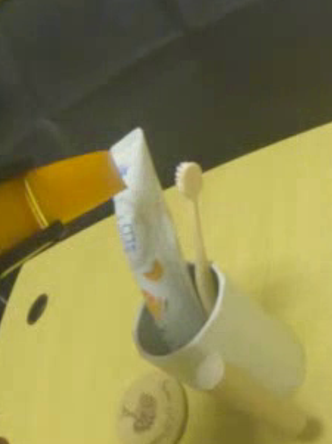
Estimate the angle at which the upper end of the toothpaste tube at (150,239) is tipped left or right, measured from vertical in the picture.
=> left by 16 degrees
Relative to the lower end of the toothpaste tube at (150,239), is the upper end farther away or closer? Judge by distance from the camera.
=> closer
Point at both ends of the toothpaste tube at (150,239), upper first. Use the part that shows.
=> (127,131) and (186,344)
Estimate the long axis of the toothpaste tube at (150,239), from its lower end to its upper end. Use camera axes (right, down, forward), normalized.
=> [-0.26, -0.96, -0.12]
